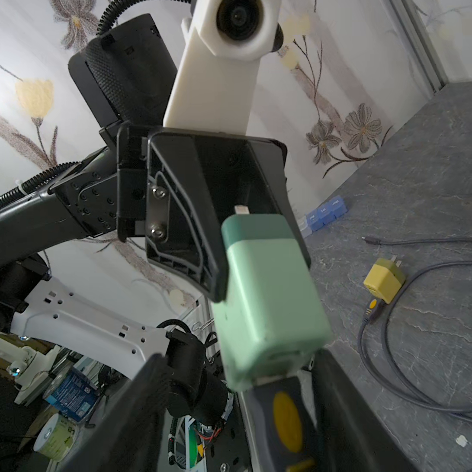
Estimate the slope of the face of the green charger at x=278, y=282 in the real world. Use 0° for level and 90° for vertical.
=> 55°
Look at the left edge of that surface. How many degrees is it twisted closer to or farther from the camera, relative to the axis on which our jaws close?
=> closer to the camera by 10°
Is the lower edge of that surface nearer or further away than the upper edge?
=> nearer
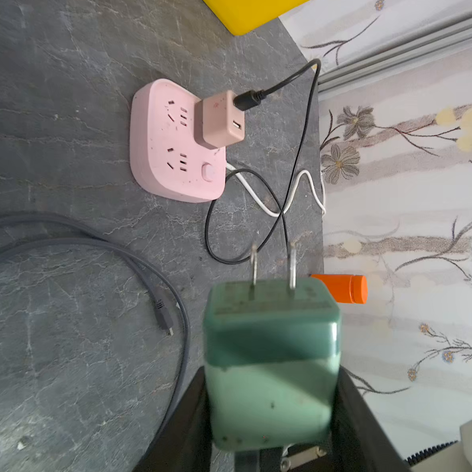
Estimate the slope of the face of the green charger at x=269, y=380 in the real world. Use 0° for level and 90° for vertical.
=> 57°
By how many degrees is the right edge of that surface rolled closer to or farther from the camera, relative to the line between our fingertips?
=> farther from the camera by 4°
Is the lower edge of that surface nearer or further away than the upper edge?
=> further away
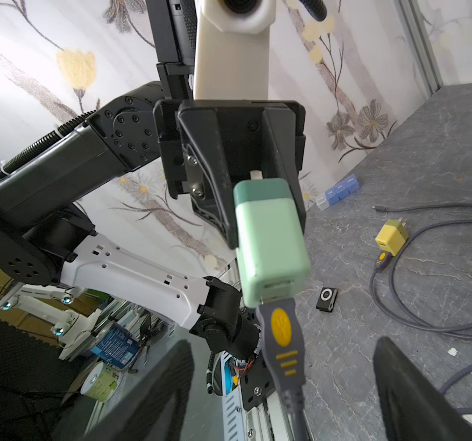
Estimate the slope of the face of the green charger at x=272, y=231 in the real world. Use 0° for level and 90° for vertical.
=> 53°
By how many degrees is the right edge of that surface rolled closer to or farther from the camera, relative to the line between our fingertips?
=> farther from the camera by 8°
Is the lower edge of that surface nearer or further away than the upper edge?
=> nearer
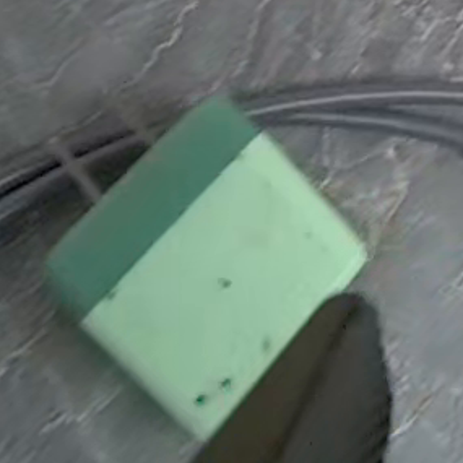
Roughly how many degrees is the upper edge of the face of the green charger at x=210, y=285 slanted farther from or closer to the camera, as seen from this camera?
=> farther from the camera by 2°
